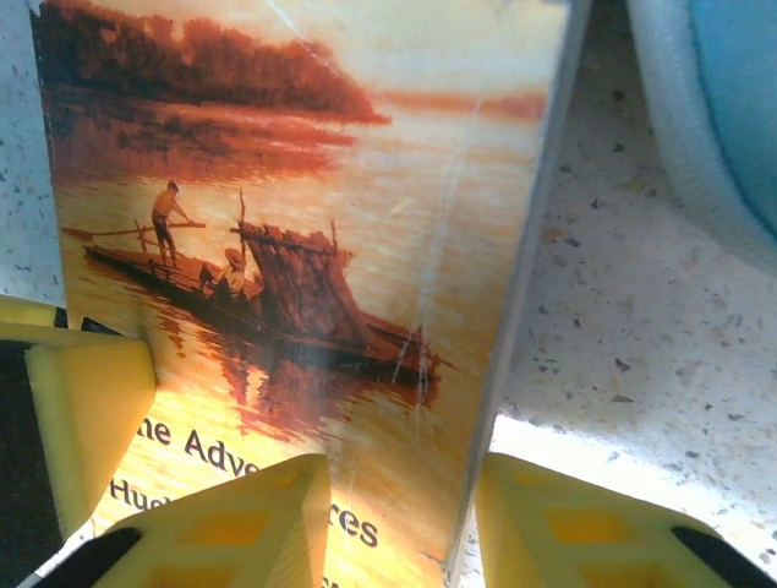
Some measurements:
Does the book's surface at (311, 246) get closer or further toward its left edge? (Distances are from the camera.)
Further.

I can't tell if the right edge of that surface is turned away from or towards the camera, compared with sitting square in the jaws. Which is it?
Towards the camera.

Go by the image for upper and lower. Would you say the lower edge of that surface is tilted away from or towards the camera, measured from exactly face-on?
Away from the camera.

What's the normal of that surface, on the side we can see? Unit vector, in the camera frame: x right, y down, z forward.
[-0.41, 0.27, -0.87]

